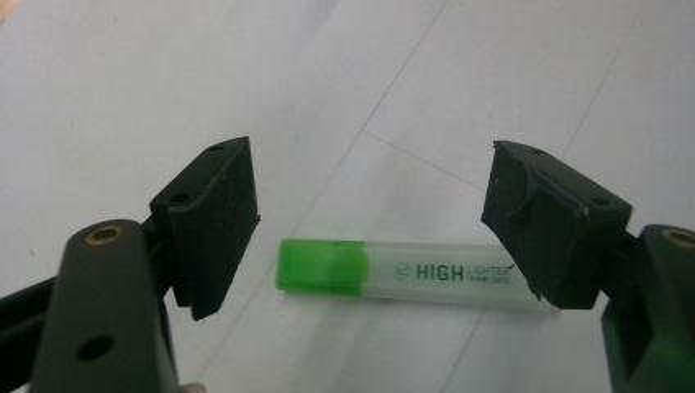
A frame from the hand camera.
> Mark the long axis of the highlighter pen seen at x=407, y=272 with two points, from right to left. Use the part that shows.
x=554, y=282 and x=278, y=263
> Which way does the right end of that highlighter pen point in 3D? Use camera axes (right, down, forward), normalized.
(0.98, 0.03, -0.22)
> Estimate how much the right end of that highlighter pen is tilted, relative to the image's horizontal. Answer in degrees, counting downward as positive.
4
